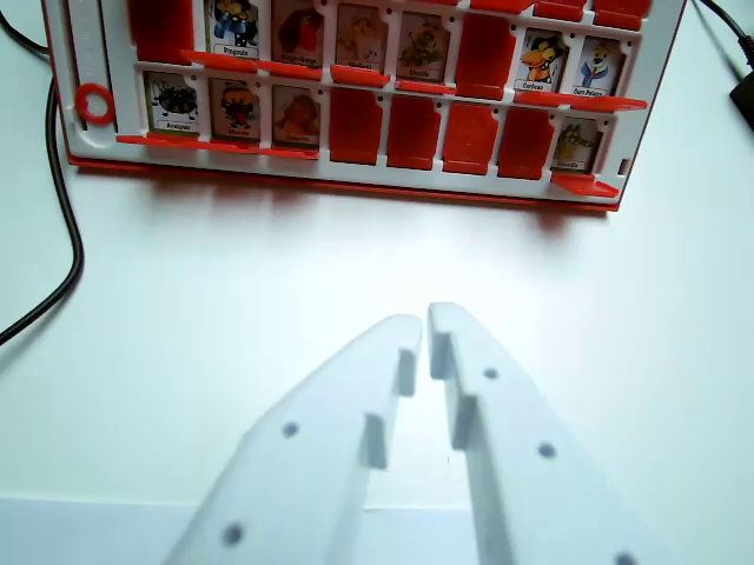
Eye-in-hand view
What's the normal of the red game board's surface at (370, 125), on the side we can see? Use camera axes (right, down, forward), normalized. [0.05, 0.45, -0.89]
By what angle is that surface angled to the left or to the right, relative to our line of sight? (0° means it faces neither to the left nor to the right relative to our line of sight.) 2 degrees right
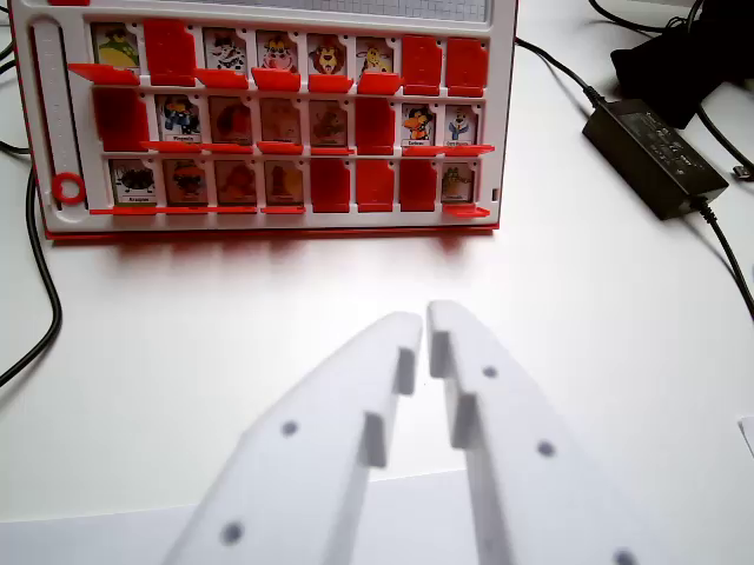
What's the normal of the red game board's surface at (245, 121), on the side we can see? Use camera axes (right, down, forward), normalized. [0.17, 0.32, -0.93]
